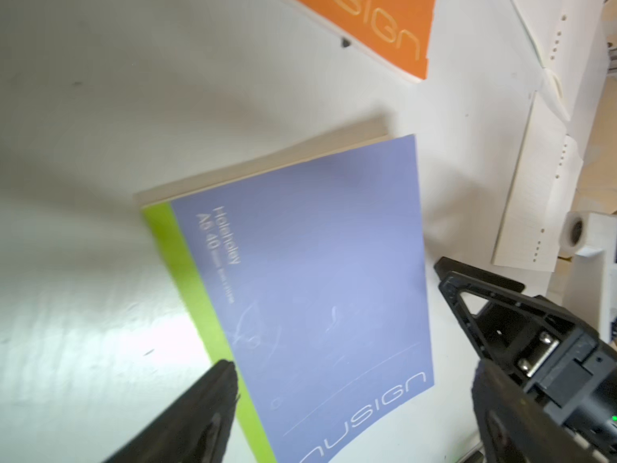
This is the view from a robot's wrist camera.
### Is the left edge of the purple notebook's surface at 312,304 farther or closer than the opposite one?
closer

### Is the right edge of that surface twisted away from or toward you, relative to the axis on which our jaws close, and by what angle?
39° away

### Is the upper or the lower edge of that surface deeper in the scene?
lower

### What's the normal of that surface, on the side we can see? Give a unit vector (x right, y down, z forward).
[0.48, 0.23, -0.84]

